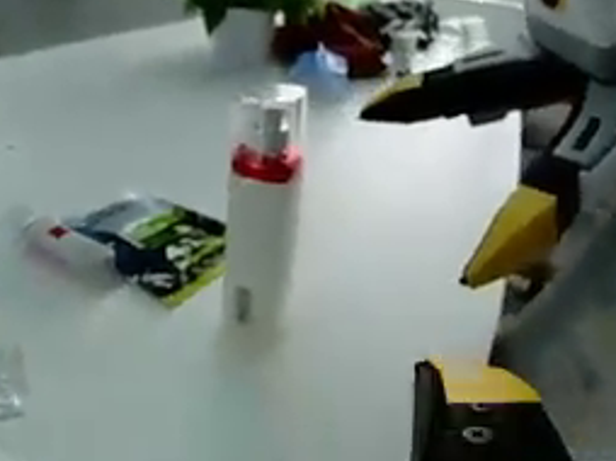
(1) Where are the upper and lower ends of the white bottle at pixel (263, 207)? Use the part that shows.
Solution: (268, 84) and (252, 328)
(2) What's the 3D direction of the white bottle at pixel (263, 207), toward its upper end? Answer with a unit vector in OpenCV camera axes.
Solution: x=0.09, y=-0.90, z=-0.42
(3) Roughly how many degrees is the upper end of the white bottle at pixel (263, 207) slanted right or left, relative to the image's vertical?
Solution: 4 degrees right
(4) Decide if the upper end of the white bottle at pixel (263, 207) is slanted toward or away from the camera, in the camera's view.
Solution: Toward the camera
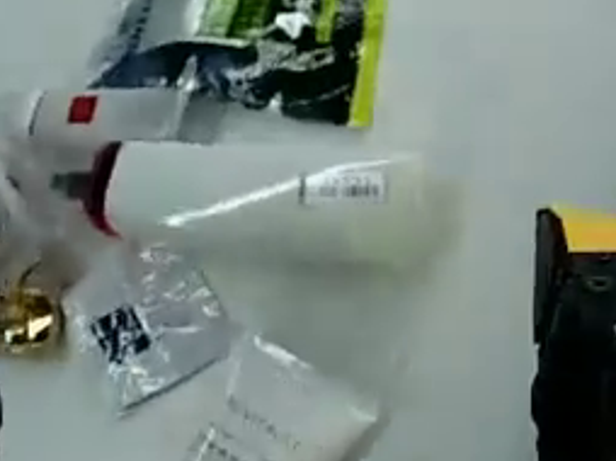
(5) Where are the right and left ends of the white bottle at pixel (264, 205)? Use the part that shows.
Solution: (443, 208) and (87, 185)
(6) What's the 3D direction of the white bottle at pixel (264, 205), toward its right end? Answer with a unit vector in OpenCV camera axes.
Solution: x=0.98, y=0.06, z=-0.20
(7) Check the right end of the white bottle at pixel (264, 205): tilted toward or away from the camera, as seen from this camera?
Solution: Toward the camera
